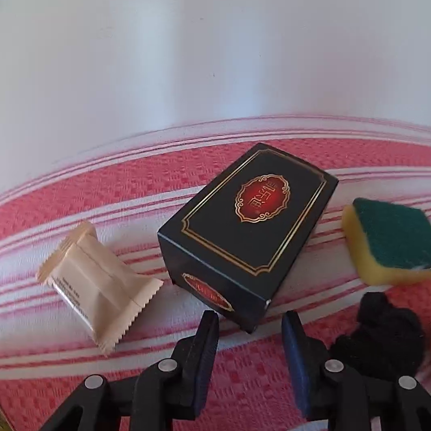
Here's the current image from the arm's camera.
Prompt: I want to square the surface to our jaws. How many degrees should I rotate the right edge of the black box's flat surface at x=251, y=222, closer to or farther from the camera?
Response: turn it 3° closer to the camera

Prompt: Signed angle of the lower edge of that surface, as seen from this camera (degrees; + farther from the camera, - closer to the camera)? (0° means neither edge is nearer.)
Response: -37

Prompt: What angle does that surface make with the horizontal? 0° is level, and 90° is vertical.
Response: 2°

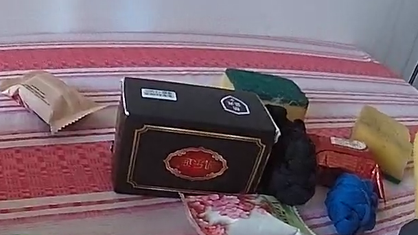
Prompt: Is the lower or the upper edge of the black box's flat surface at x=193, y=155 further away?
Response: the lower edge

